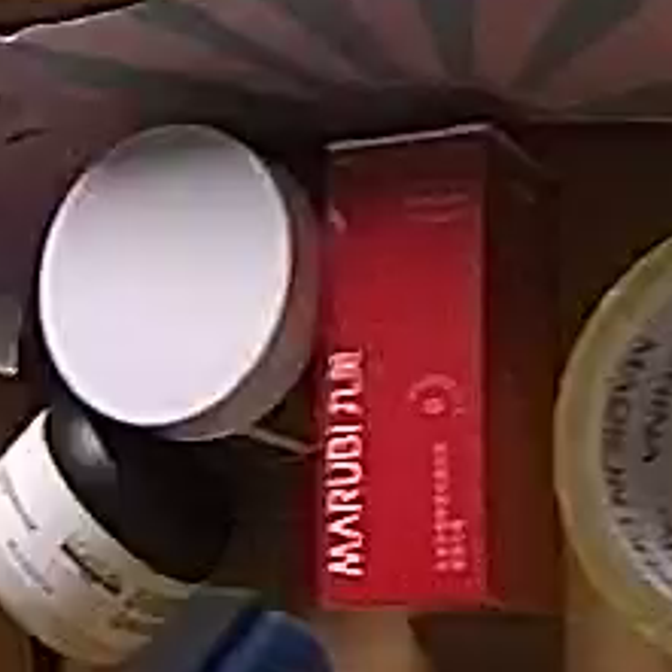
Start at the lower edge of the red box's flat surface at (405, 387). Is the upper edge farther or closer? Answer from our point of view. farther
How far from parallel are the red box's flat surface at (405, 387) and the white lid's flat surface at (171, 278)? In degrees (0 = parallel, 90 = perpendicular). 1 degree
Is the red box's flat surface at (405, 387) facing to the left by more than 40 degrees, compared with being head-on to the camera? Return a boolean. false
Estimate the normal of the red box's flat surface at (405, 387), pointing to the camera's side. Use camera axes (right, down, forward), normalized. x=-0.49, y=-0.18, z=-0.85
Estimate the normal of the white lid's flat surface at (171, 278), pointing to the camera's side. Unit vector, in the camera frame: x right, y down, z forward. x=-0.48, y=-0.20, z=-0.85
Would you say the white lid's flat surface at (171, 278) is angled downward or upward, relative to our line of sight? up
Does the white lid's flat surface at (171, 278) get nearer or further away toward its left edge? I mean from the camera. further away
